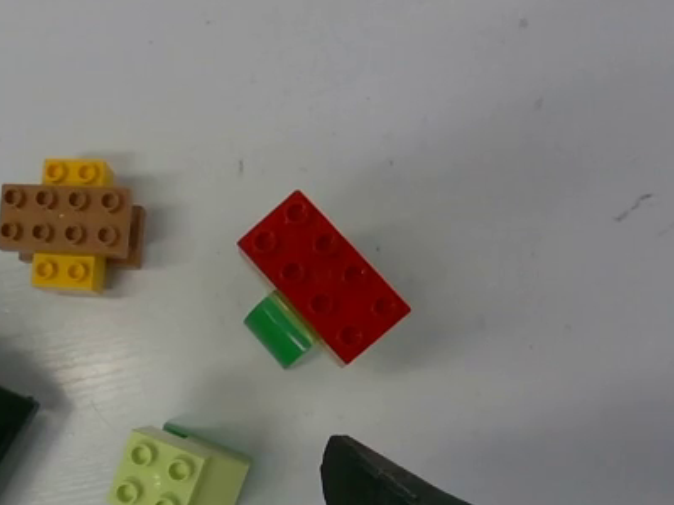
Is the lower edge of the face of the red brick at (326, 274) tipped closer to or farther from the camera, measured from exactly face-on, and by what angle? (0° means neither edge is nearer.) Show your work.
Normal (right, down, forward): [0.02, -0.18, -0.98]
Result: 9 degrees closer to the camera
